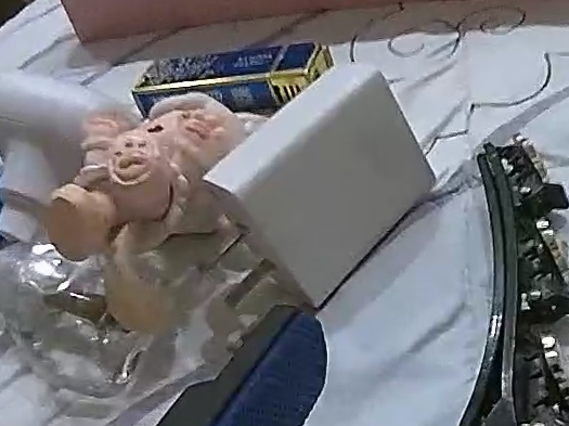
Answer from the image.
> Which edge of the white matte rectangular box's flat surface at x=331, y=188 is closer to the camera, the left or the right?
Left
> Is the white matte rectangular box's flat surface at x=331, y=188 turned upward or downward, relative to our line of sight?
Down
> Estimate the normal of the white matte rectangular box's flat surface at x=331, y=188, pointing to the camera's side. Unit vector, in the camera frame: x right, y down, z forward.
(0.46, 0.16, -0.87)
